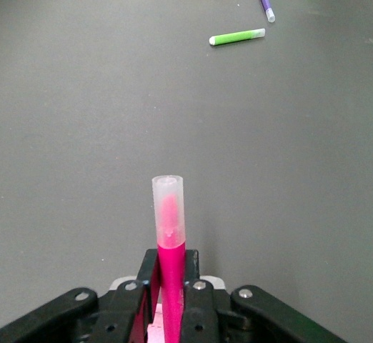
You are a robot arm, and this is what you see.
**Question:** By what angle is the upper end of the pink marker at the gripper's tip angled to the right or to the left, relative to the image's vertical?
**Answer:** 1 degree to the left

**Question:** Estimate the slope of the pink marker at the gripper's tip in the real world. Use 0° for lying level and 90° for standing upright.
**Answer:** 40 degrees

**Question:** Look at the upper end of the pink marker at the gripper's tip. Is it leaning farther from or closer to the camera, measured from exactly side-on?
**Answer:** Closer to the camera

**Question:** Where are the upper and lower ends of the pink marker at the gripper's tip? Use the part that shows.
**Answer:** (x=170, y=175) and (x=173, y=342)

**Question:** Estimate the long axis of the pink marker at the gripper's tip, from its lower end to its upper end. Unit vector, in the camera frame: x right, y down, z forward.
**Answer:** (-0.01, -0.99, -0.12)

